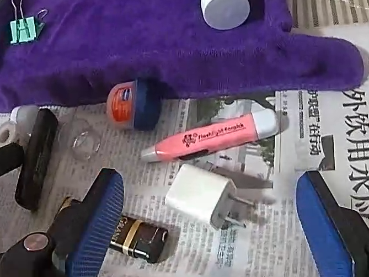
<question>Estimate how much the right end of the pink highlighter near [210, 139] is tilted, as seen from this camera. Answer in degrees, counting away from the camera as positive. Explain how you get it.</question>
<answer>Ends: right [278, 120]; left [141, 156]
Axis, left to right (right, down, forward): (0.94, -0.25, -0.22)
Result: -9</answer>
